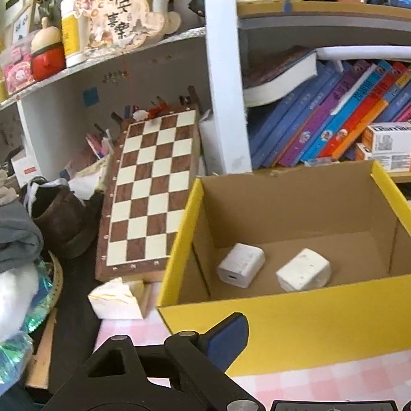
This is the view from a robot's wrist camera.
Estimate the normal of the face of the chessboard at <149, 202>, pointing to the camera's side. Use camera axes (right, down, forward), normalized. (-0.26, -0.48, -0.84)
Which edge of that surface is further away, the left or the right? left
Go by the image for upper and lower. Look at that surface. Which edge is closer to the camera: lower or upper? lower
